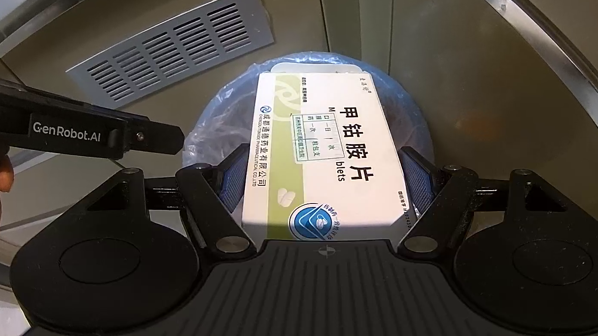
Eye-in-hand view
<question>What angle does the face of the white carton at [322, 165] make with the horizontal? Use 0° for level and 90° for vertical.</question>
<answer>20°.</answer>
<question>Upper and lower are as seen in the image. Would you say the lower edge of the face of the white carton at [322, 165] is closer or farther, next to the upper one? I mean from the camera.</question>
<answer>Closer.</answer>
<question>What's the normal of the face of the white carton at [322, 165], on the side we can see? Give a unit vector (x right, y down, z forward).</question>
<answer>(-0.02, -0.63, -0.78)</answer>
